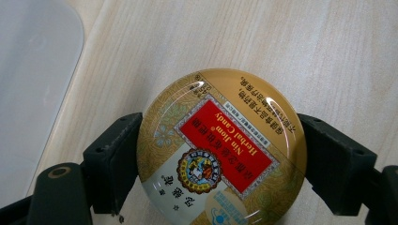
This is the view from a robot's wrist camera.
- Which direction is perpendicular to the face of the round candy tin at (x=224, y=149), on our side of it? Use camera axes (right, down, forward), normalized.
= (-0.05, -0.11, -0.99)
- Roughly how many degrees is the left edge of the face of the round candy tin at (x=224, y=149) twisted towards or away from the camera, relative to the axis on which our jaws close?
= Away by 3°.
